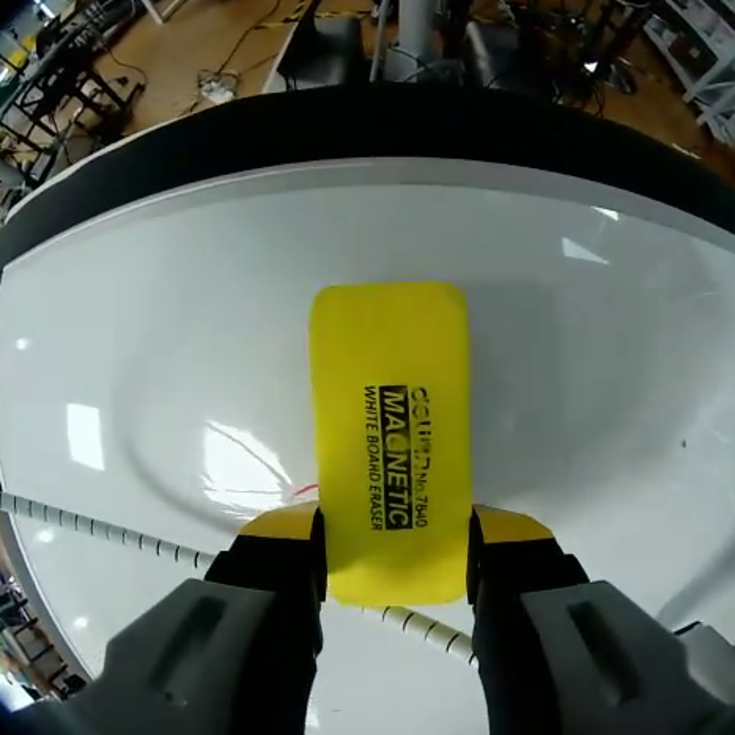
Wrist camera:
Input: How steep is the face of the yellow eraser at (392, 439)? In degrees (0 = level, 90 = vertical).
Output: 4°
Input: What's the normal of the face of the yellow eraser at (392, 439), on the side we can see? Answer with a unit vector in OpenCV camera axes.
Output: [-0.05, -0.07, -1.00]
